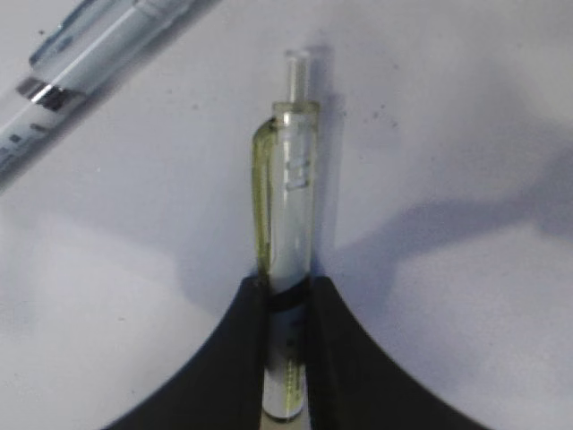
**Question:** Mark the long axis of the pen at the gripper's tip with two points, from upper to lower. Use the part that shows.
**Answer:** column 292, row 51 and column 280, row 420

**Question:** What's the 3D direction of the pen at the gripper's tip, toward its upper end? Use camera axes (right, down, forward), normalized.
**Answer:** x=0.03, y=-0.97, z=-0.23

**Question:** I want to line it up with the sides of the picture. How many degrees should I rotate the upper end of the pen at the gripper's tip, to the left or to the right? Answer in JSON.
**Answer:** {"turn": "left", "degrees": 2}

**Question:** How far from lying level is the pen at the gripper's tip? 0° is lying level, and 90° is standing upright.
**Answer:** 6°.

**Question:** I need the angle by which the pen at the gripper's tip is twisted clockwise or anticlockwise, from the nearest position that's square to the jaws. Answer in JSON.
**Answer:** {"direction": "clockwise", "degrees": 2}

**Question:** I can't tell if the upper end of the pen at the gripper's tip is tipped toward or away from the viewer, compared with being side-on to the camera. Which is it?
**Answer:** Toward.

